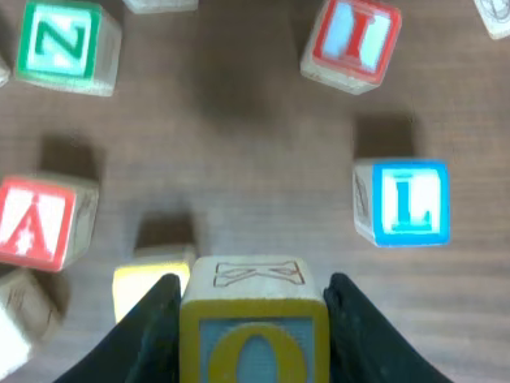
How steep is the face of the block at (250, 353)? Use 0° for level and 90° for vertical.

8 deg

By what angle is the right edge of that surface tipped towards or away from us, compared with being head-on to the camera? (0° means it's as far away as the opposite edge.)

away by 2 deg

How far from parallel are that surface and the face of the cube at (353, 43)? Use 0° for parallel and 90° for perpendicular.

9 deg

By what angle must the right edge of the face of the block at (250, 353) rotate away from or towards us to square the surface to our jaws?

turn it towards us by 1 deg

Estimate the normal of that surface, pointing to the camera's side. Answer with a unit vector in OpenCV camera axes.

x=0.04, y=-0.02, z=-1.00

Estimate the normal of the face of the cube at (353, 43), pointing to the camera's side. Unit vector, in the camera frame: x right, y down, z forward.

x=0.01, y=0.13, z=-0.99

